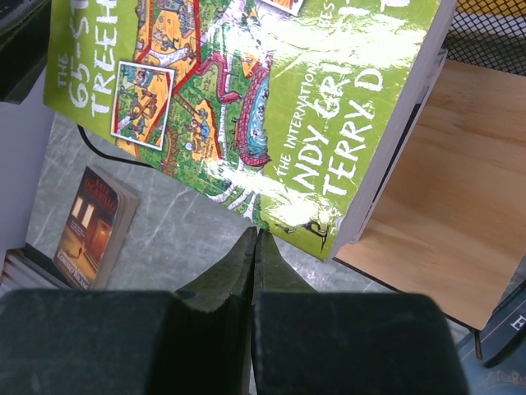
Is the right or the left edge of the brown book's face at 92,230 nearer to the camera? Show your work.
Normal (right, down, forward): [-0.51, -0.05, -0.86]
Result: right
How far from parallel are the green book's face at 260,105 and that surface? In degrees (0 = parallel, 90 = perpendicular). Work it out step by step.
Normal (right, down, forward): [-0.48, 0.13, -0.87]
Other normal: [-0.51, -0.05, -0.86]
Result: 10°
